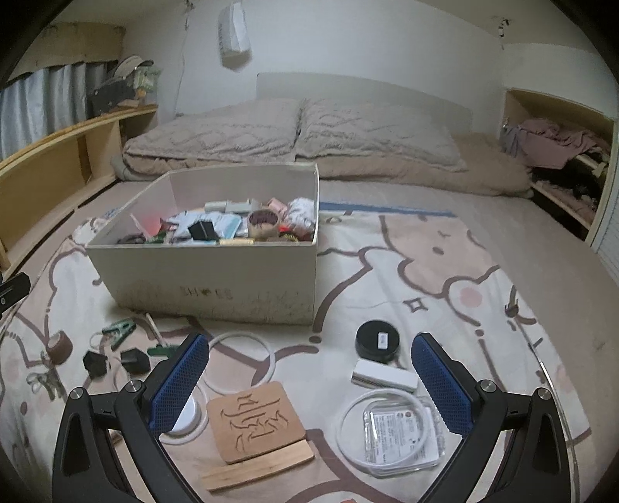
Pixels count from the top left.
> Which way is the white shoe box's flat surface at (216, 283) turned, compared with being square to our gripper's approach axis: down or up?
Down
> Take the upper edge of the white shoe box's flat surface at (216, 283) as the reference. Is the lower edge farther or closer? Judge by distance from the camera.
Farther
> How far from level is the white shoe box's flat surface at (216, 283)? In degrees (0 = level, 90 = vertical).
87 degrees
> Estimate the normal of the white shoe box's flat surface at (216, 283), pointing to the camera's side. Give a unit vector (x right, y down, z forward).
[-0.01, 0.59, -0.81]
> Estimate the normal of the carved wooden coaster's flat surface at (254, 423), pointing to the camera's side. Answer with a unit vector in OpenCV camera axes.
[0.01, -0.85, -0.52]
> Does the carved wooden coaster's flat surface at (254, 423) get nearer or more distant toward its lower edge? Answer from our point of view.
Nearer
